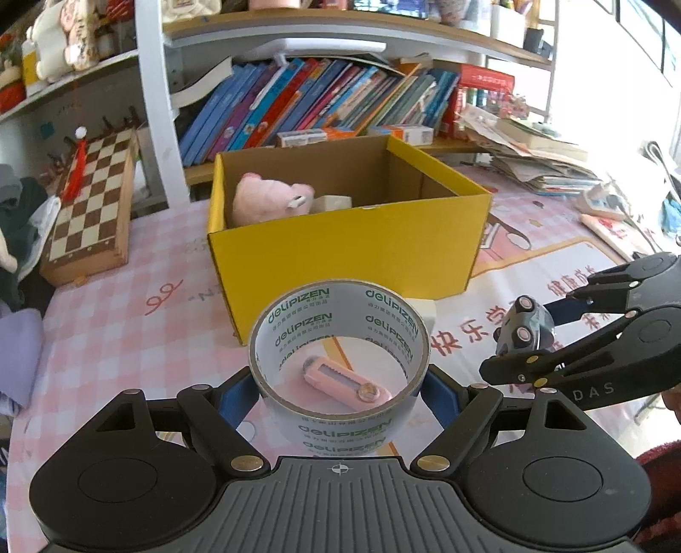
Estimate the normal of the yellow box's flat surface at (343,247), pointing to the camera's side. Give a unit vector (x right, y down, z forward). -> x=0.31, y=0.61, z=-0.73
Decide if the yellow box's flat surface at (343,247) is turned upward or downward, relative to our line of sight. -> Downward
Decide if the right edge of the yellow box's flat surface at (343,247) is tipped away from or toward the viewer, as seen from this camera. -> Away from the viewer
